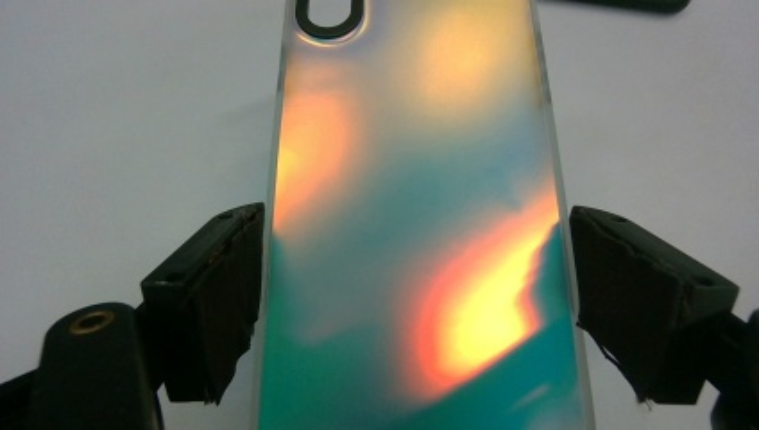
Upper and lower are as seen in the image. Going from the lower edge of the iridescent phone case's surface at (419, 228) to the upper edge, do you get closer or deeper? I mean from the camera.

Deeper.

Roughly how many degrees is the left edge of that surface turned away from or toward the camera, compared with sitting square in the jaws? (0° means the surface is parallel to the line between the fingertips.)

0°.

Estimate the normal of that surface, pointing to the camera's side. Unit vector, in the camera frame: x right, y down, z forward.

(0.01, -0.28, -0.96)

